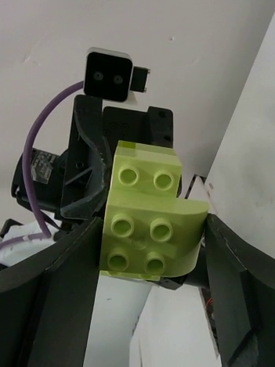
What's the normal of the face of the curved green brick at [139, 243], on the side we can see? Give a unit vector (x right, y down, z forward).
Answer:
x=0.00, y=0.26, z=-0.96
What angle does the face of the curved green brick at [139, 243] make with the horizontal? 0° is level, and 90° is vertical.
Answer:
87°
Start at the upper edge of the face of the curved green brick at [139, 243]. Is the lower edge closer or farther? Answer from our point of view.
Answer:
farther
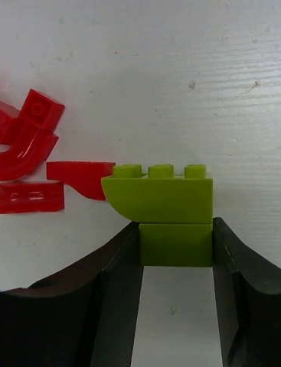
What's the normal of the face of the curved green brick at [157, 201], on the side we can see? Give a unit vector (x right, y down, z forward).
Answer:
x=-0.24, y=0.23, z=-0.94
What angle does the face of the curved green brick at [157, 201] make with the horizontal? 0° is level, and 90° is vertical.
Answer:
8°
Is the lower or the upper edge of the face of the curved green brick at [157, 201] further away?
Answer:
the lower edge
